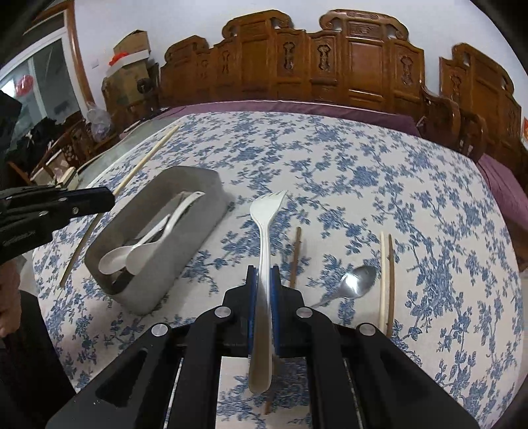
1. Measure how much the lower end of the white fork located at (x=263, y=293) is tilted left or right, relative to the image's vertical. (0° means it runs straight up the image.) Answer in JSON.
{"direction": "left", "degrees": 1}
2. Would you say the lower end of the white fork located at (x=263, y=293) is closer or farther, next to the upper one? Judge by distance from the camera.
closer
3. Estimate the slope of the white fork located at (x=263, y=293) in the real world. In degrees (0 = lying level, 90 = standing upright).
12 degrees
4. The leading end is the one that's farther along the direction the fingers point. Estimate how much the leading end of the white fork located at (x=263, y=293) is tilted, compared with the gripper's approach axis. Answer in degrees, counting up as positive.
45
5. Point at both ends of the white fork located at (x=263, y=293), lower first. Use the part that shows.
(x=261, y=393) and (x=265, y=190)
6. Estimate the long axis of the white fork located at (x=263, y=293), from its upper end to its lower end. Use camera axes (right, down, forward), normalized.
[-0.02, 0.85, -0.53]
